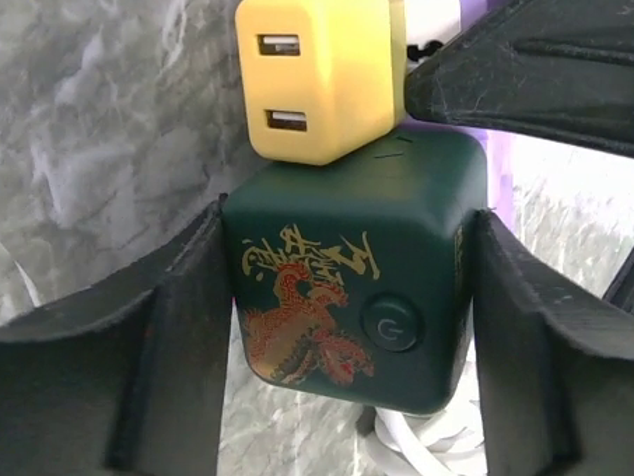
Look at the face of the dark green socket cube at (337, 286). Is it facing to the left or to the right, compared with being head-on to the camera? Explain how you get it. Normal (right, down, forward): [-0.39, 0.41, -0.83]
Result: left
